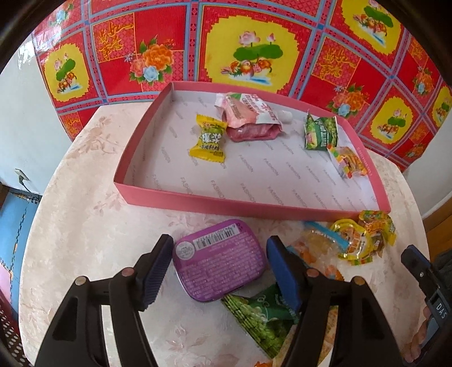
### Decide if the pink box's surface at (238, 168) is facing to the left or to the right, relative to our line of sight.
right

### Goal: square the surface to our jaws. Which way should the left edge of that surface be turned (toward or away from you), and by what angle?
turn it away from me by 5 degrees

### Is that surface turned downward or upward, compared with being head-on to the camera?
up

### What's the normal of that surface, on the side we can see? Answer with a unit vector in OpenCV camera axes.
[0.15, -0.54, -0.83]

